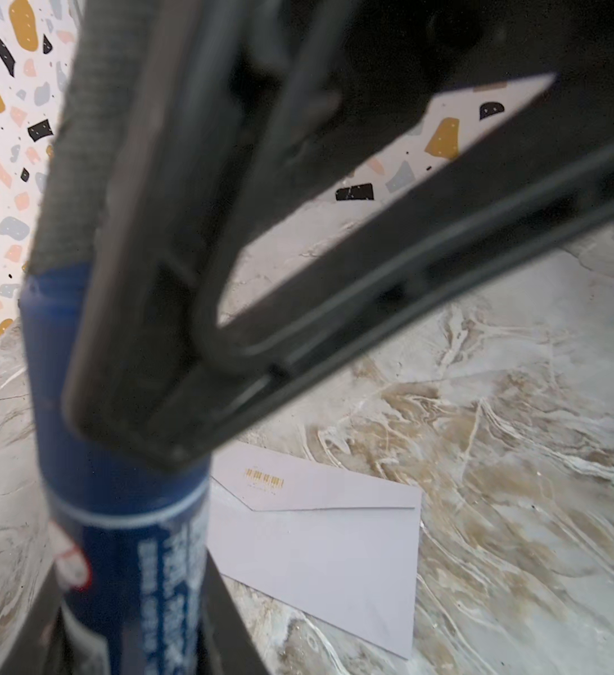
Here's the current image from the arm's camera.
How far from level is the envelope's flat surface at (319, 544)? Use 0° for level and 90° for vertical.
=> 0 deg
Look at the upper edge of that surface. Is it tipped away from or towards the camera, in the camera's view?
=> Away from the camera
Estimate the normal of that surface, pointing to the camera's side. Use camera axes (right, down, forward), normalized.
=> x=0.00, y=-0.73, z=-0.68
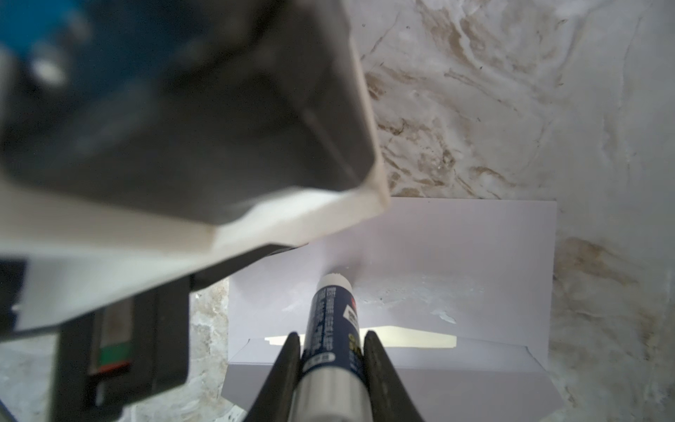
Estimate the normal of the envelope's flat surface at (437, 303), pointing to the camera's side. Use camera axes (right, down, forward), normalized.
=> x=0.02, y=0.04, z=-1.00
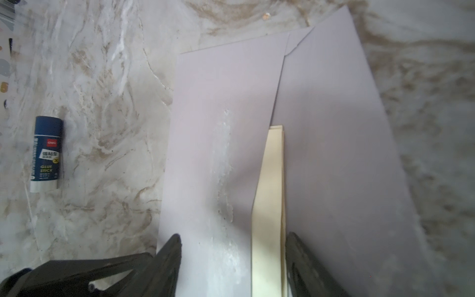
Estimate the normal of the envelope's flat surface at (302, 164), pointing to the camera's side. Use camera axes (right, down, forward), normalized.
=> x=-0.43, y=-0.06, z=-0.90
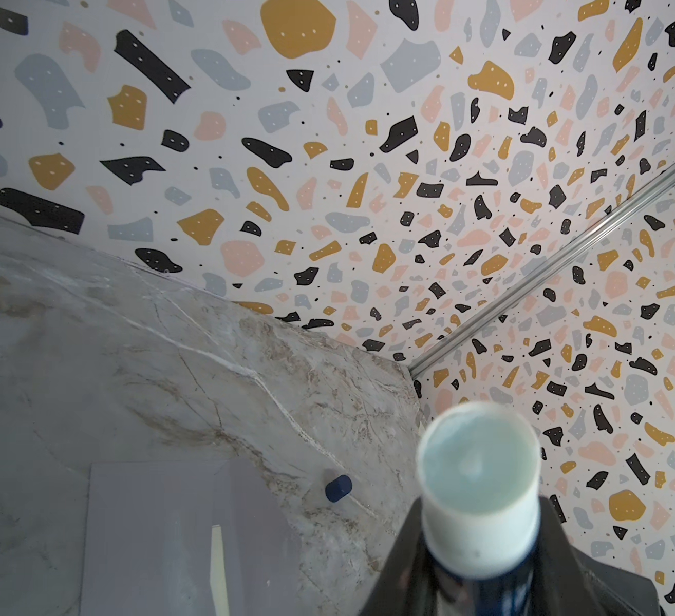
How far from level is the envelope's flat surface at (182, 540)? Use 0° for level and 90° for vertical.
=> 0 deg
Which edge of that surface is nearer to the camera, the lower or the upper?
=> The lower edge
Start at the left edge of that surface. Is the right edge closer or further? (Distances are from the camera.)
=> Further
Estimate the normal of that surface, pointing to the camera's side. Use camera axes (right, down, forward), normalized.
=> x=0.68, y=-0.57, z=-0.46
